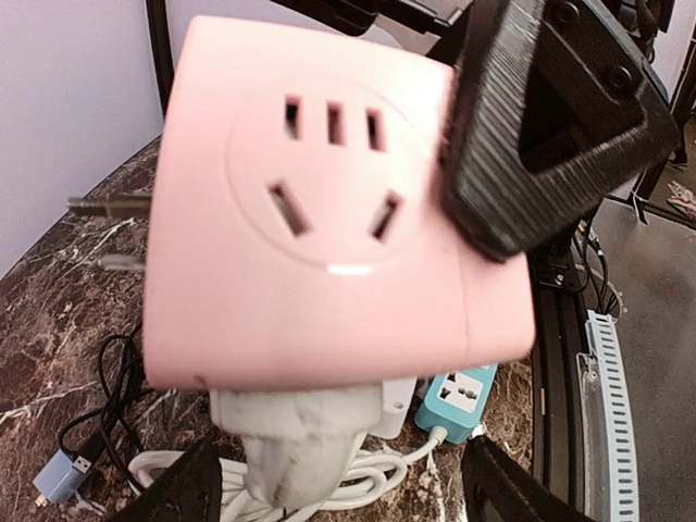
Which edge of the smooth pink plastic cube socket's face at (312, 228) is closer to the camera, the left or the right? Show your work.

Normal (right, down, forward): [0.27, -0.17, -0.95]
Result: Left.

